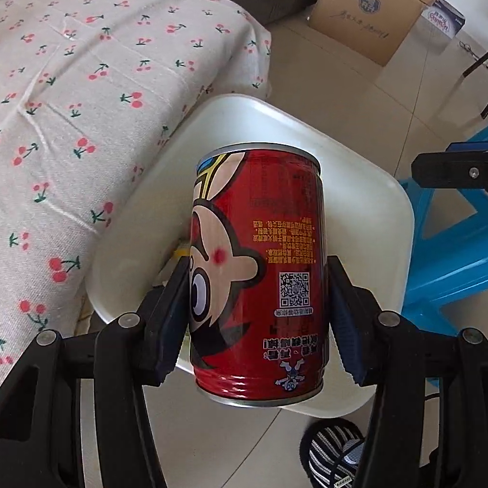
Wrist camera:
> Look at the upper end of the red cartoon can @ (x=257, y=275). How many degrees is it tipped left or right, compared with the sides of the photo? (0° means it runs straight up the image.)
1 deg right
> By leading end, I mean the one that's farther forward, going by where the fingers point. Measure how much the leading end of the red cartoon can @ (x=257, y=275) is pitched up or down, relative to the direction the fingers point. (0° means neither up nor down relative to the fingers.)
57 deg up
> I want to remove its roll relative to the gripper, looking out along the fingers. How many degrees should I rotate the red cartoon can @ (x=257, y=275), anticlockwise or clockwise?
turn it 1 deg anticlockwise
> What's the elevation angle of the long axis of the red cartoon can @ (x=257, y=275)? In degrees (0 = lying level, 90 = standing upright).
11 deg
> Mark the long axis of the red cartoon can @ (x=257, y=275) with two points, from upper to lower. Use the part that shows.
(x=259, y=143) and (x=256, y=406)
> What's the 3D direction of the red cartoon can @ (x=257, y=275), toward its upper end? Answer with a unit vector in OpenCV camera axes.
x=0.02, y=-0.99, z=0.12
